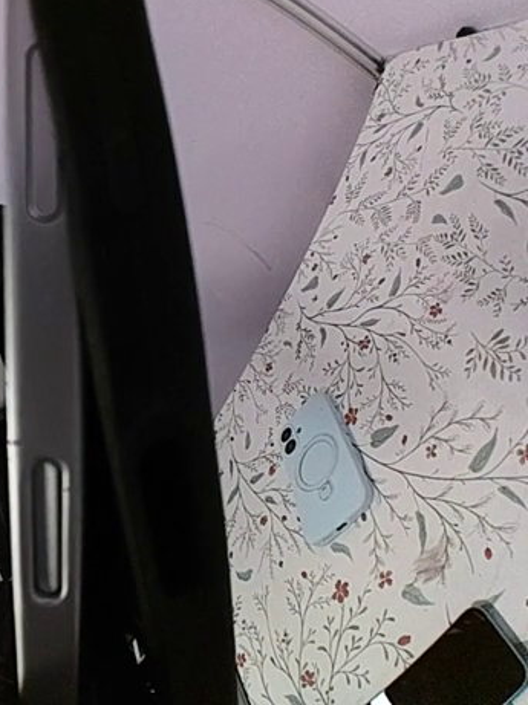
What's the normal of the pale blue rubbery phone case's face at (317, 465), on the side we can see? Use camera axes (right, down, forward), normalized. (-0.75, -0.42, -0.51)
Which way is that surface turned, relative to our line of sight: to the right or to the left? to the left
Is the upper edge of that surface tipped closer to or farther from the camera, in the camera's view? farther from the camera
